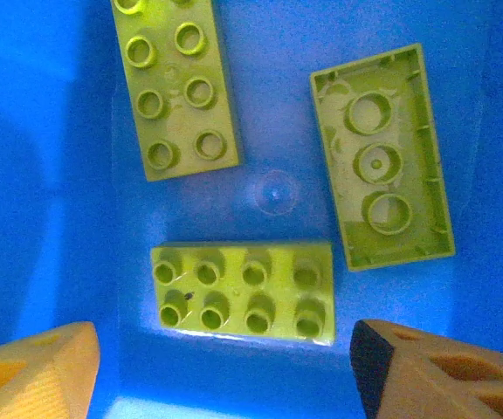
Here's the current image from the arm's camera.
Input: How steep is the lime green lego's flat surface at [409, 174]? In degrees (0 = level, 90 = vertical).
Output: 2 degrees.
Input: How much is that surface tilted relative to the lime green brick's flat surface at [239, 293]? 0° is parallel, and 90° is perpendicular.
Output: 3 degrees.
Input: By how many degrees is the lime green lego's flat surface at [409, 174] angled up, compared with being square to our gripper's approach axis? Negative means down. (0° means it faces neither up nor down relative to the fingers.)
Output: 19
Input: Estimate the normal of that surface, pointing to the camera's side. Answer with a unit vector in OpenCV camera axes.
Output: (-0.09, 0.12, -0.99)
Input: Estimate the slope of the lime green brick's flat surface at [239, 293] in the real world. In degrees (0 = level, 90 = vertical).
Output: 1 degree.
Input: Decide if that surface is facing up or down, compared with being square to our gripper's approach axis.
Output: Up.
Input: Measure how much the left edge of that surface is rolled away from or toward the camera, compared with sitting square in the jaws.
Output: 13 degrees away.
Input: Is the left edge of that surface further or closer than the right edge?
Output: Further.
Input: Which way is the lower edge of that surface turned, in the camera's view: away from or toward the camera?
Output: Away.
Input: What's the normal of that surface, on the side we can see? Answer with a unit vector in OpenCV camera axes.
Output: (-0.15, 0.13, -0.98)
